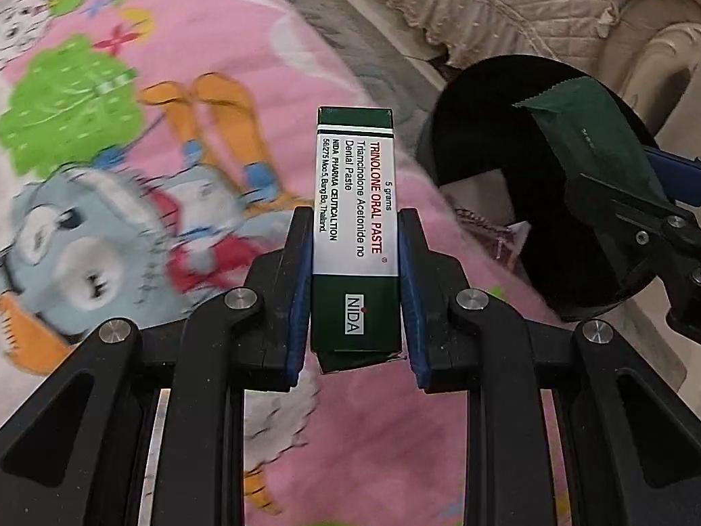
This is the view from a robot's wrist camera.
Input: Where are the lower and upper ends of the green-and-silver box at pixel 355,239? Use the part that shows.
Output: 350,370 and 360,107
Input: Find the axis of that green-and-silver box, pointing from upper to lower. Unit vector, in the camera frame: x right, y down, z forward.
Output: x=-0.04, y=0.99, z=-0.16
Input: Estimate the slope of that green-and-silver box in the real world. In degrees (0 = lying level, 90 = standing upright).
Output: 6°.
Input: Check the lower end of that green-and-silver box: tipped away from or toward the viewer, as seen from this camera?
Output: Toward.
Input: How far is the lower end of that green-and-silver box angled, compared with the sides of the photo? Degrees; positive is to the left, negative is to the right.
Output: 2
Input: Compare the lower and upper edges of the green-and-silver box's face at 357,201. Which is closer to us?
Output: Lower.
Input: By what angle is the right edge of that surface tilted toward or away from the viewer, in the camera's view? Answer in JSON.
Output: {"direction": "away", "degrees": 4}
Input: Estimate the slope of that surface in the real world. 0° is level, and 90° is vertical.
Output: 4°.
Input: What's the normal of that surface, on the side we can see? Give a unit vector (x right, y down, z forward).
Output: x=0.06, y=-0.21, z=-0.98
